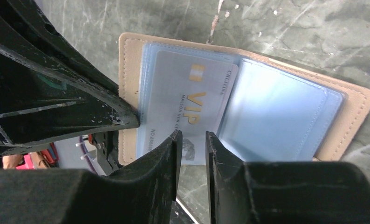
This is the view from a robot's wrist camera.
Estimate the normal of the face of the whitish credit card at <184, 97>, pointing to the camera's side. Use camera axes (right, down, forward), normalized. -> [0.12, 0.49, -0.86]
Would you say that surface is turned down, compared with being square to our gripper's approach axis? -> nope
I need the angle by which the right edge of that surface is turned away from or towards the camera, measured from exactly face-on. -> 8° away
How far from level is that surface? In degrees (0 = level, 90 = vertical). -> 55°
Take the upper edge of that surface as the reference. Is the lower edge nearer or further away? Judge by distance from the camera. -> further away
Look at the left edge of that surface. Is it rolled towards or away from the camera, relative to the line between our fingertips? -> towards
